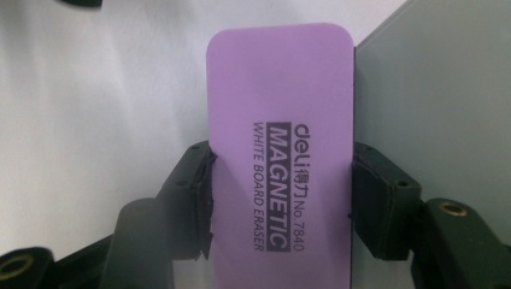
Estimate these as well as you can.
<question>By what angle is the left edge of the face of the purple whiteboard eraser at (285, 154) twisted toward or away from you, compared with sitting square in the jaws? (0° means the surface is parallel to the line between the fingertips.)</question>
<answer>6° away</answer>
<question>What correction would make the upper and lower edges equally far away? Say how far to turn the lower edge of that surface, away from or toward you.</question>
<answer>Turn it 6° toward me</answer>
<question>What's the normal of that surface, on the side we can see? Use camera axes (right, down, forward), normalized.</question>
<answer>(-0.10, 0.06, -0.99)</answer>
